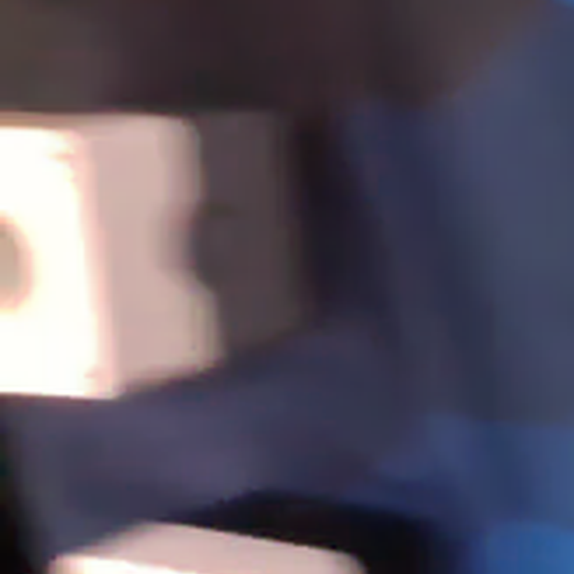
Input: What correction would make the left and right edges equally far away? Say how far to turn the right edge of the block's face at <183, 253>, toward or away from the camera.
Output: turn it toward the camera by 43 degrees
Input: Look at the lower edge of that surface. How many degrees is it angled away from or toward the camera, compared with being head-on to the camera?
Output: away by 1 degree
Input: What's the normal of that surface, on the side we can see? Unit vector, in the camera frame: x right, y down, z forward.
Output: [0.71, 0.02, -0.70]
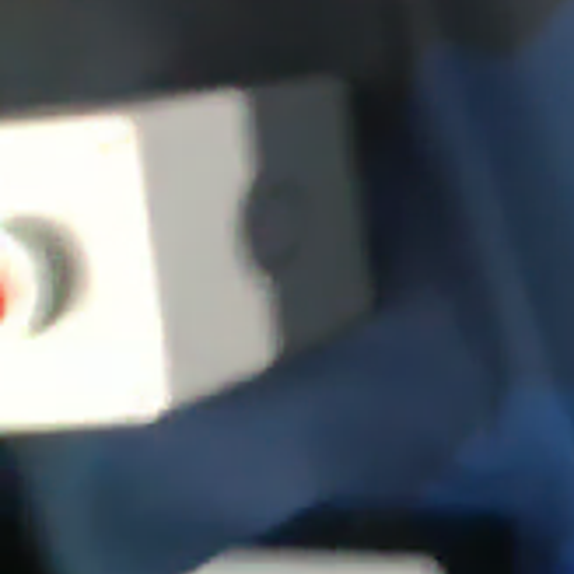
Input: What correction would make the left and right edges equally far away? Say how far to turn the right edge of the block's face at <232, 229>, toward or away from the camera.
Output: turn it toward the camera by 45 degrees
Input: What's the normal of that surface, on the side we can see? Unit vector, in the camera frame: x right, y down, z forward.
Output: [0.73, -0.03, -0.68]
